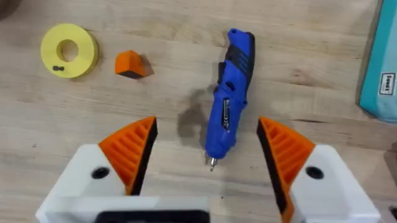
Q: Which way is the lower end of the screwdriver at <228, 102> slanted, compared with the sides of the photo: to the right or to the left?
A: left
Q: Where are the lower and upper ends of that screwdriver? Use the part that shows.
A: <212, 171> and <245, 30>
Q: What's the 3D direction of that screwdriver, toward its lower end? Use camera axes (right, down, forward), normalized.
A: x=-0.23, y=0.97, z=0.01
